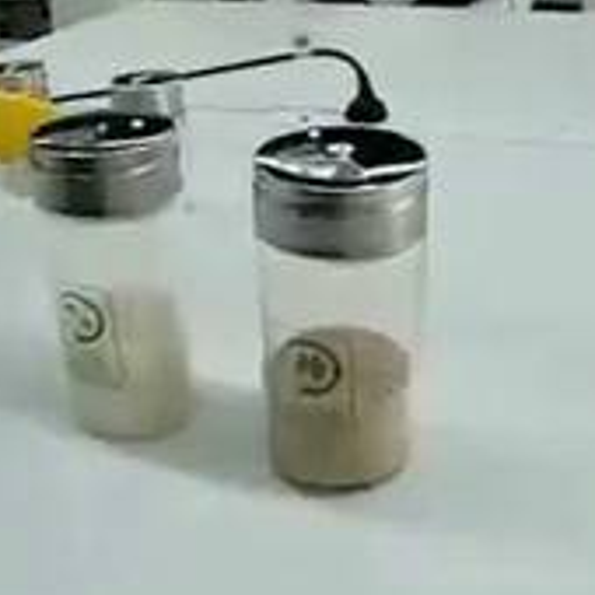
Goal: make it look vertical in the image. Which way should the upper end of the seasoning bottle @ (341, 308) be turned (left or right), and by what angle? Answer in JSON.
{"turn": "left", "degrees": 2}

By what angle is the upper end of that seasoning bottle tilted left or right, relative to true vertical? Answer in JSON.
{"direction": "right", "degrees": 1}

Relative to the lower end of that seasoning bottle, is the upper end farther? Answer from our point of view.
no

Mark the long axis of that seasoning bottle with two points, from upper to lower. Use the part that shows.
(343, 127) and (334, 488)

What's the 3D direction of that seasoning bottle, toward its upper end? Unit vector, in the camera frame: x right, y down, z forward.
[-0.01, -0.86, -0.51]

